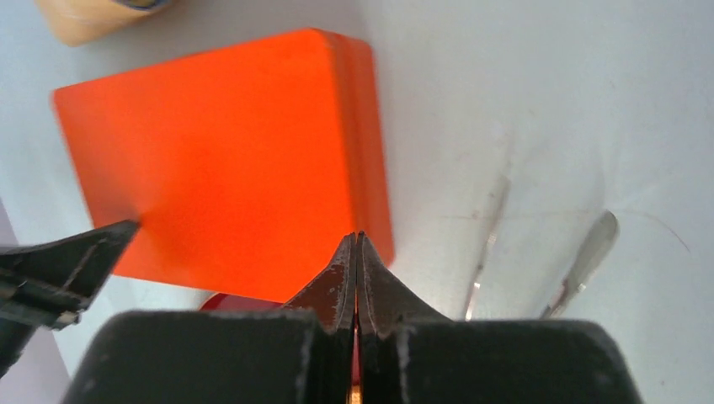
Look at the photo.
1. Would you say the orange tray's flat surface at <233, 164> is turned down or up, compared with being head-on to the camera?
down
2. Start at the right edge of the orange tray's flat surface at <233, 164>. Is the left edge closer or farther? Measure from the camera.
farther
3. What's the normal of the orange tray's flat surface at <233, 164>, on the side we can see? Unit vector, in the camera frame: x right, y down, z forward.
(-0.42, 0.29, -0.86)
